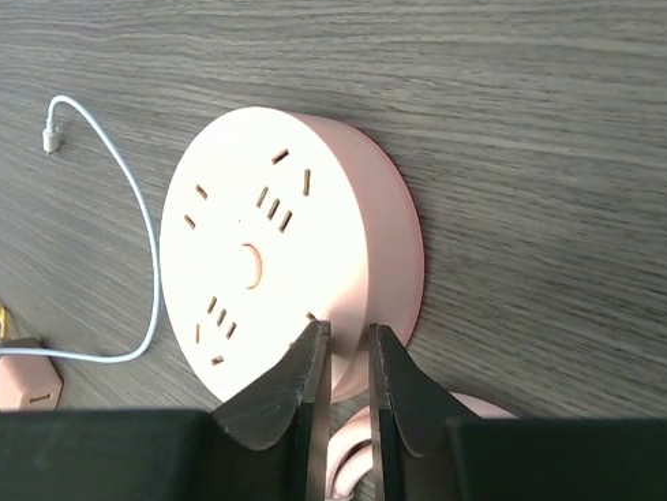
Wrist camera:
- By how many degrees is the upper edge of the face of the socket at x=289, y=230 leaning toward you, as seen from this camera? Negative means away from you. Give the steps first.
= Normal (right, down, forward): (-0.65, 0.05, -0.76)
Result: 2
